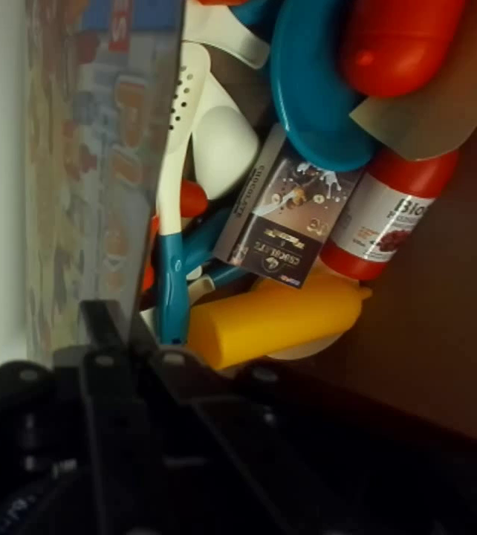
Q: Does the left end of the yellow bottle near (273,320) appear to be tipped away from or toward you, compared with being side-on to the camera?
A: toward me
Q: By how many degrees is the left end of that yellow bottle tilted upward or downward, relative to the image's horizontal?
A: downward by 16 deg
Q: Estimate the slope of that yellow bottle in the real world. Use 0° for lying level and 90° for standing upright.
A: 7 deg
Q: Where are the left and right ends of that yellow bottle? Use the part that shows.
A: (187,345) and (371,291)
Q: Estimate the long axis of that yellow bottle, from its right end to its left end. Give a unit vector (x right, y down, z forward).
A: x=-0.84, y=0.25, z=-0.49
